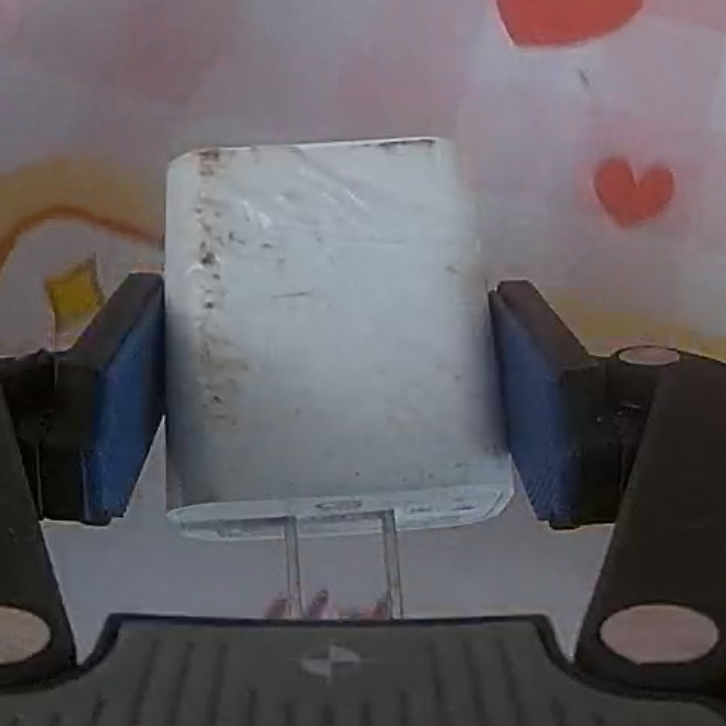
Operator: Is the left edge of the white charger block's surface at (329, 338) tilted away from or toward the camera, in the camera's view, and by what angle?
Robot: 0°.
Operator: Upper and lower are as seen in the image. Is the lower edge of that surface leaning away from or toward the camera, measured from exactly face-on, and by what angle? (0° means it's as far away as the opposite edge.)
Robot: 16° toward.
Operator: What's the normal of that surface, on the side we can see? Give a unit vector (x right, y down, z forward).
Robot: [0.03, -0.26, -0.96]
